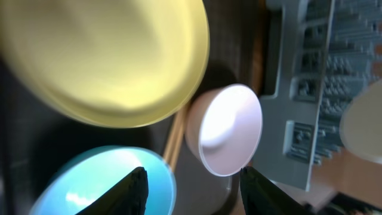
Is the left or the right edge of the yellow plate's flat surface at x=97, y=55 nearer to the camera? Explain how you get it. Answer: Normal (right, down, forward): [0.59, 0.12, -0.80]
Result: The left edge.
